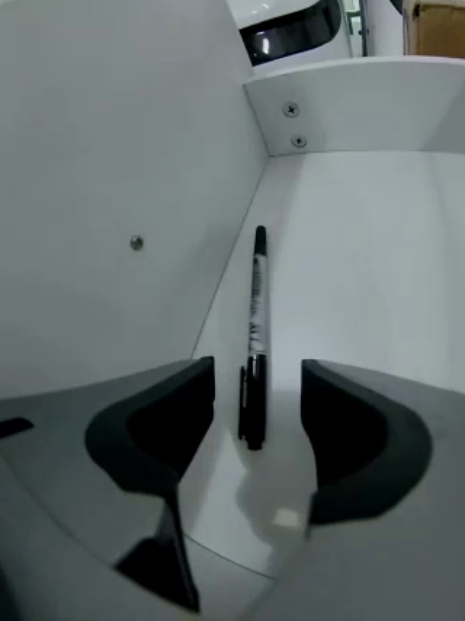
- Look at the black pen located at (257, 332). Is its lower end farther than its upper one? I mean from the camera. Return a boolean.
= false
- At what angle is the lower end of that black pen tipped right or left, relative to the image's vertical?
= left by 2 degrees
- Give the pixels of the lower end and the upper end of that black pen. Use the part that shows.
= (252, 450) and (261, 226)
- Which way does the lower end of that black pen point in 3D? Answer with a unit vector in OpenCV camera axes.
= x=-0.08, y=0.97, z=-0.24
